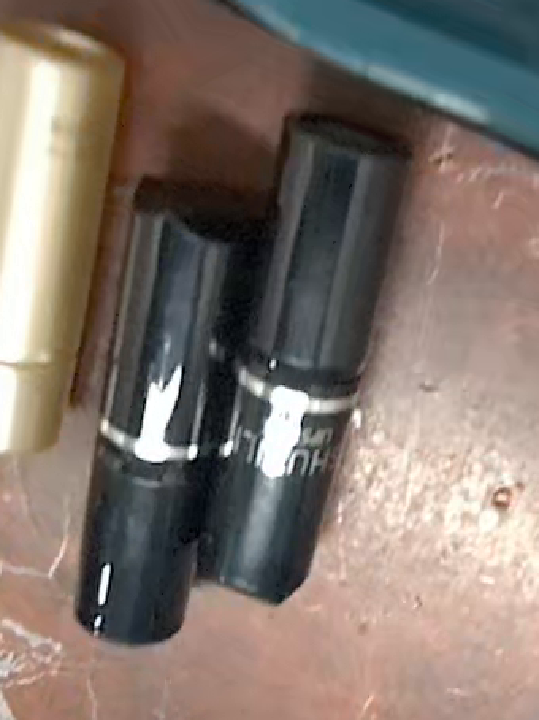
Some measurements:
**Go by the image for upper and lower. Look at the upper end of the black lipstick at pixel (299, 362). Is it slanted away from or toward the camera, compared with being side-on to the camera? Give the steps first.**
Ends: upper (347, 124); lower (251, 598)
Axis, lower to upper (right, down, forward): (0.19, -0.92, -0.34)
Result: toward the camera

